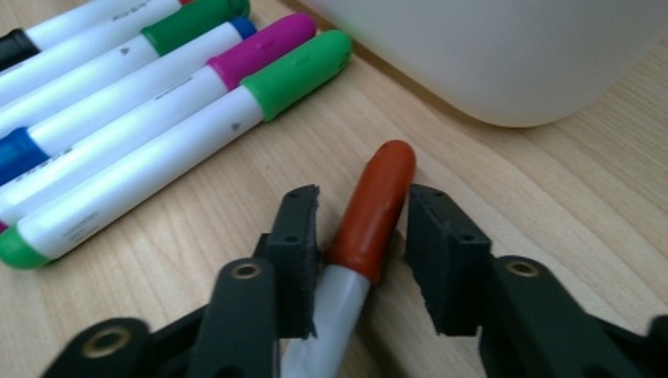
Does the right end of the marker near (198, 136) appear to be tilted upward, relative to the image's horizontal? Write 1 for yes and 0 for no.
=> 1
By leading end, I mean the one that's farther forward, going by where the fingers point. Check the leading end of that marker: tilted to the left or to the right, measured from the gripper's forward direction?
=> to the right
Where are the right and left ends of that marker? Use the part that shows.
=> (349, 40) and (5, 261)
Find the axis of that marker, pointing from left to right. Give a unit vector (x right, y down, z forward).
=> (0.75, -0.60, 0.28)
